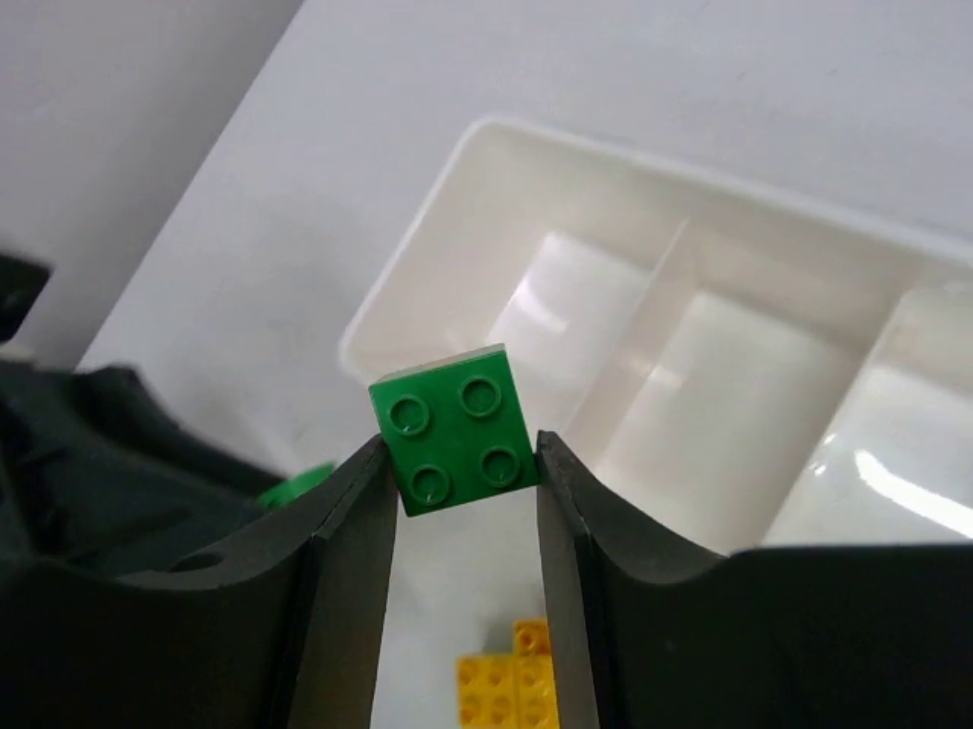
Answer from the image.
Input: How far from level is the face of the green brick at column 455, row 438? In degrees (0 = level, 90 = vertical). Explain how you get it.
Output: Normal (right, down, forward): [0.02, 0.13, -0.99]
Up: [-0.45, -0.28, -0.85]
Result: 37°
